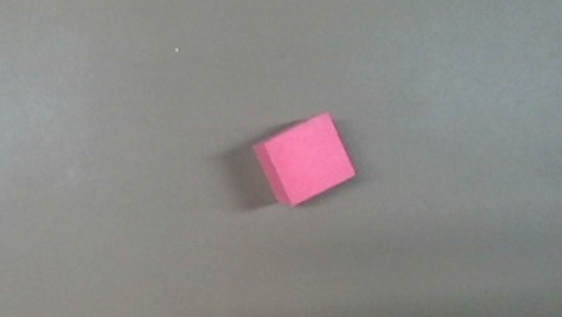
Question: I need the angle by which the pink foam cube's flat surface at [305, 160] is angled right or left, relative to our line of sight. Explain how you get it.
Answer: Normal (right, down, forward): (0.14, -0.04, -0.99)
Result: 10° right

